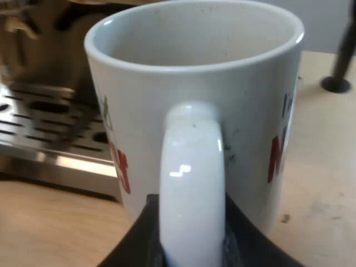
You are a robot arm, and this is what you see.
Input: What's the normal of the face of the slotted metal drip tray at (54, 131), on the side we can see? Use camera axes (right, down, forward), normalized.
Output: [0.00, -0.75, -0.66]
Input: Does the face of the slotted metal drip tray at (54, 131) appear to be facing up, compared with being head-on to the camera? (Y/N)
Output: Y
